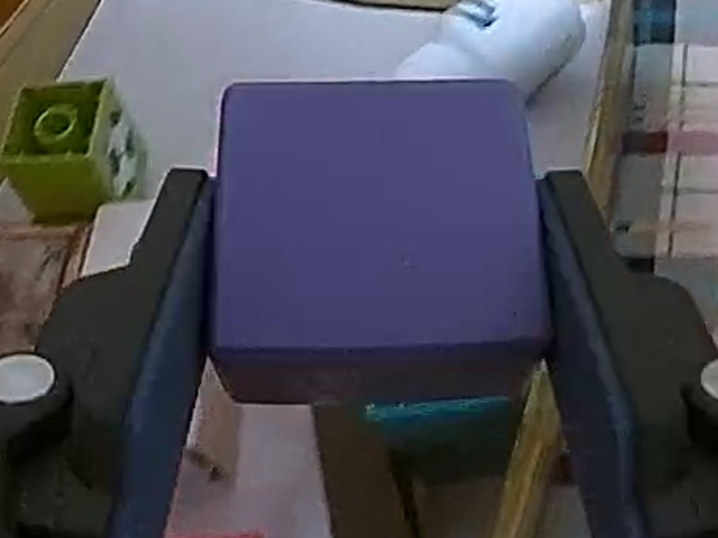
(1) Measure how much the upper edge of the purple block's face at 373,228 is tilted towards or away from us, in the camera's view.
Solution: away from us by 26°
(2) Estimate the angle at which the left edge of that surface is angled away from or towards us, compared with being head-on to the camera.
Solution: towards us by 1°
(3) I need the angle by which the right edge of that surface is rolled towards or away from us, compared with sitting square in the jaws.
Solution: 0°
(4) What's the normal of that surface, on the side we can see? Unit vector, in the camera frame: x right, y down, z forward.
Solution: x=0.00, y=-0.40, z=-0.92
